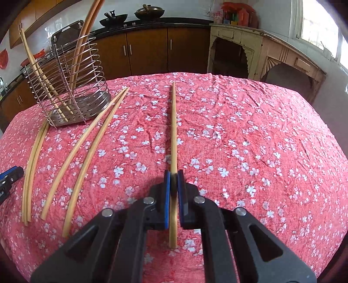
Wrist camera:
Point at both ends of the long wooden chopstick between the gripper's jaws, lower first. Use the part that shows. (x=173, y=248) and (x=173, y=81)
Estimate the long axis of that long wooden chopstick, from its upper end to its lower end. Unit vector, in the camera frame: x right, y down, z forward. x=0.00, y=0.76, z=-0.65
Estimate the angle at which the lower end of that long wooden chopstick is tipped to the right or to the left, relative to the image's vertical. 0°
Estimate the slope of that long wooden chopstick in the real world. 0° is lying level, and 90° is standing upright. 0°
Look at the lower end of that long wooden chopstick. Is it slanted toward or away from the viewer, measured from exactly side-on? toward
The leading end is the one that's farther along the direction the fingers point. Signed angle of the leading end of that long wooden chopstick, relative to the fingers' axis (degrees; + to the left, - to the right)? 0
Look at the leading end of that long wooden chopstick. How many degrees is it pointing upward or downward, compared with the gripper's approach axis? up by 35°
